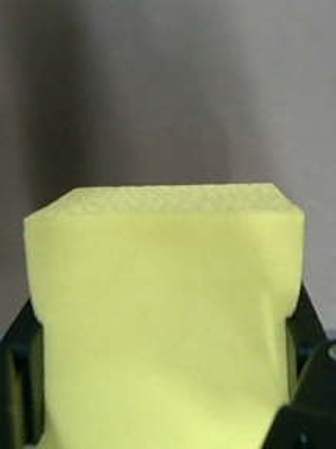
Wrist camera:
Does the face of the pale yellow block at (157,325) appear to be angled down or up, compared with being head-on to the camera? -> Down
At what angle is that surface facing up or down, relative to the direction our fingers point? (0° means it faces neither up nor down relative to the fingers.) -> 9° up
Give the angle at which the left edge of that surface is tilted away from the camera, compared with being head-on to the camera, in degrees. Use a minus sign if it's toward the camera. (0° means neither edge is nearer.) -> 5
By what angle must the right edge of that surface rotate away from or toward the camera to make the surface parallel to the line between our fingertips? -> 0°
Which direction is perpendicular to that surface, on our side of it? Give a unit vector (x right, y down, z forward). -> (-0.07, 0.20, -0.98)
